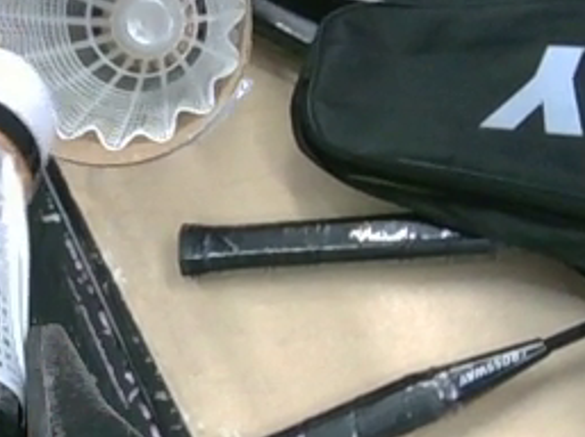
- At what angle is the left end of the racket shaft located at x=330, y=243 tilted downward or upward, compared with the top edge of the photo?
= Downward by 3 degrees.
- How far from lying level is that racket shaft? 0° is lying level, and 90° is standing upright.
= 0 degrees.
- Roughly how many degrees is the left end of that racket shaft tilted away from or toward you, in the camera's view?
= Away from me by 7 degrees.
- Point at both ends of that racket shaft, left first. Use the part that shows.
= x=177, y=249 and x=496, y=235
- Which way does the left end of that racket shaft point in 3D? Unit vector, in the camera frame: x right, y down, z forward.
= (-0.99, 0.05, 0.15)
